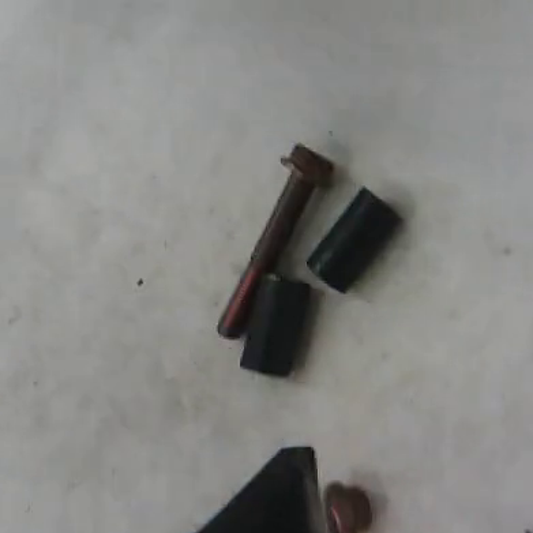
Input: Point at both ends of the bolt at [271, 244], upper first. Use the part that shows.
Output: [317, 153] and [223, 336]
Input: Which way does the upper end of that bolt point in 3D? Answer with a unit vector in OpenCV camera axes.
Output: [0.45, -0.89, -0.04]
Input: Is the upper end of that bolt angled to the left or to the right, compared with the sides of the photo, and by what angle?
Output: 27° to the right.
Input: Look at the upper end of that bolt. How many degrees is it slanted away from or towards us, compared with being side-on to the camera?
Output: 0°.
